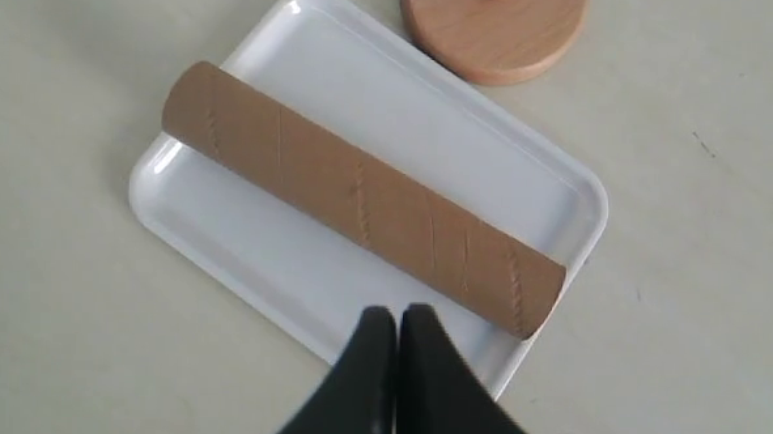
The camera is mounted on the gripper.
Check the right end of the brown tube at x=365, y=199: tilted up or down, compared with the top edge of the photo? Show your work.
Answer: Ends: right x=551, y=308; left x=173, y=87
Result: Down
